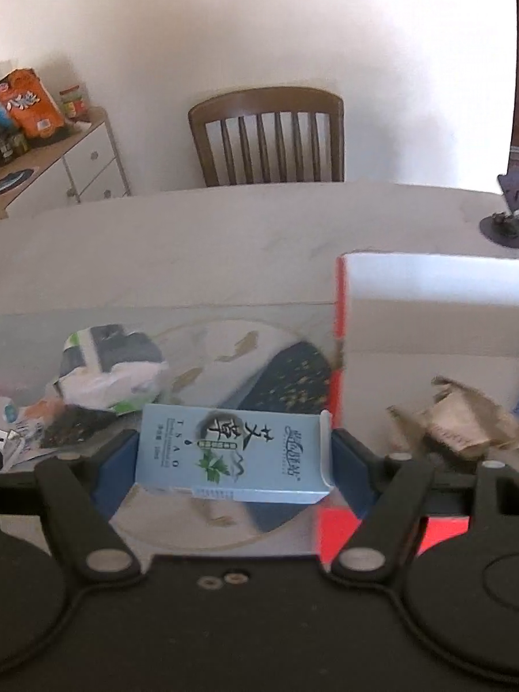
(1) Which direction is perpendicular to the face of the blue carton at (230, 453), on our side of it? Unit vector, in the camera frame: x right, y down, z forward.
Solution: [0.06, -0.50, -0.86]
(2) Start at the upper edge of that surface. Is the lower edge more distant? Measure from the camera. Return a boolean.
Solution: false
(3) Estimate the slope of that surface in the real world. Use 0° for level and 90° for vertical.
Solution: 17 deg
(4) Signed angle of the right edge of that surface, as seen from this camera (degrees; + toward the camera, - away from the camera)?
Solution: 0
